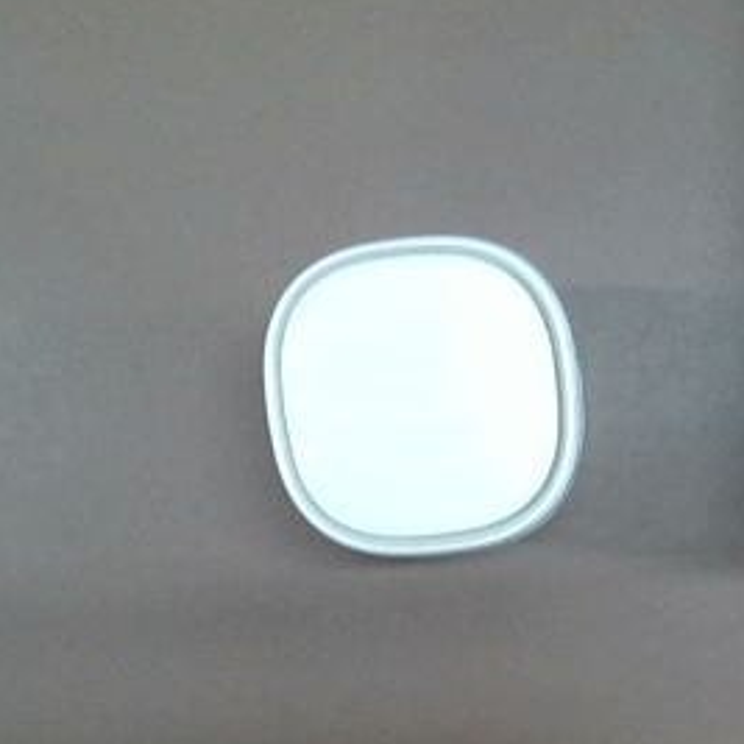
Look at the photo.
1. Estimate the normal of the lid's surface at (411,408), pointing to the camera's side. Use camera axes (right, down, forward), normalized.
x=-0.18, y=-0.09, z=-0.98
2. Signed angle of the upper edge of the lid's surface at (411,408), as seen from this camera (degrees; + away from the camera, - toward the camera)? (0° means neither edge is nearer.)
3
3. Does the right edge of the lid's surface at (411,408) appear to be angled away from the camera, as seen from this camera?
No
